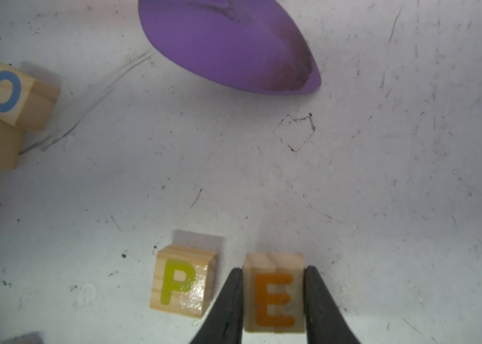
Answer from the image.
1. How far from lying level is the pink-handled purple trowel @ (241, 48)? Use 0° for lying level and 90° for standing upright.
18 degrees.
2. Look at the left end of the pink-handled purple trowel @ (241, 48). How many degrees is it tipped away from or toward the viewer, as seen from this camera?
Toward the viewer by 2 degrees.
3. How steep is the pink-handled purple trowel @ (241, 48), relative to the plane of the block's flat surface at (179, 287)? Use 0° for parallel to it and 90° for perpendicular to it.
17 degrees.
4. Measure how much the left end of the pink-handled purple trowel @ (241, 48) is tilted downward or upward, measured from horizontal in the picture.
Upward by 14 degrees.
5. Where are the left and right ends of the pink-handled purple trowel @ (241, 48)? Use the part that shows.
(139, 23) and (325, 68)
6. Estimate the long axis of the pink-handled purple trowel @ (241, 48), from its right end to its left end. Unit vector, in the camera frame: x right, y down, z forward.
x=-0.99, y=-0.08, z=-0.09
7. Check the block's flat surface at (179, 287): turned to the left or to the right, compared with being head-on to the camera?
To the left.
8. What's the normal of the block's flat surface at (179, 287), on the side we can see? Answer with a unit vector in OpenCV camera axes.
x=-0.20, y=-0.01, z=-0.98
